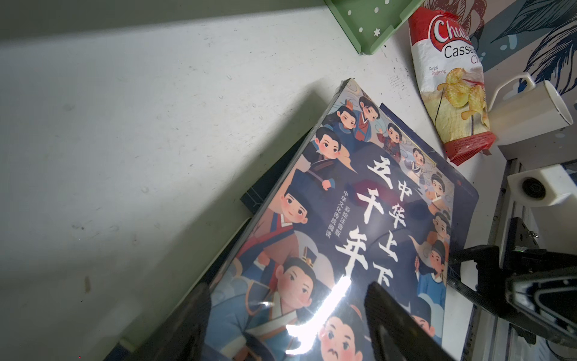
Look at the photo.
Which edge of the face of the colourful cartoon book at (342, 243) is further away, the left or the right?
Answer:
Right.
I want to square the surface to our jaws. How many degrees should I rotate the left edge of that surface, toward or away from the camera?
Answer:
Turn it away from the camera by 25 degrees.
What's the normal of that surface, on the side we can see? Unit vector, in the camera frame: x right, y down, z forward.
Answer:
(0.43, -0.30, -0.85)
